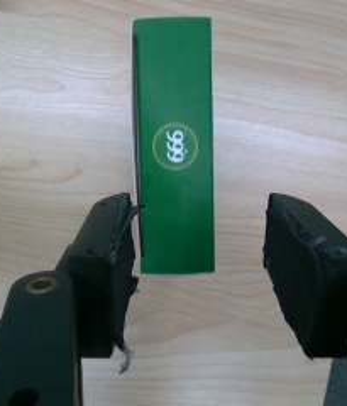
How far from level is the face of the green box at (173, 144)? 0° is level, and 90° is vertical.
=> 2 degrees.
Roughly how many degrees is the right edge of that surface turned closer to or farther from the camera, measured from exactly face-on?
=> Closer to the camera by 1 degree.
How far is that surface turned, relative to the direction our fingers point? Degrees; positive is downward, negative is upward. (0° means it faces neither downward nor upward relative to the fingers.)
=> -15
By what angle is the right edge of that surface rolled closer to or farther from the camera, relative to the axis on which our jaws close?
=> Closer to the camera by 2 degrees.
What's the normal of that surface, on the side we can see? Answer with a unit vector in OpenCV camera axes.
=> [-0.01, 0.06, -1.00]
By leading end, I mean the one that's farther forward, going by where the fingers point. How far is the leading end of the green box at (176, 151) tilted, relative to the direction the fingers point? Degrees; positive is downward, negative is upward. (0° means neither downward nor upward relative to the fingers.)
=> -75
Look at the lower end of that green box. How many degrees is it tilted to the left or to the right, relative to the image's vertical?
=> To the right by 2 degrees.
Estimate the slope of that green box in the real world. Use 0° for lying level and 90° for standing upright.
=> 0 degrees.
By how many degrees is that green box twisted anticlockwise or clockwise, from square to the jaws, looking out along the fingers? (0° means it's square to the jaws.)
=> Anticlockwise by 3 degrees.
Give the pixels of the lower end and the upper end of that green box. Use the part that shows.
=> (182, 273) and (171, 18)
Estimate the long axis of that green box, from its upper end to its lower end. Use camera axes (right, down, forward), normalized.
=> [0.04, 1.00, 0.06]
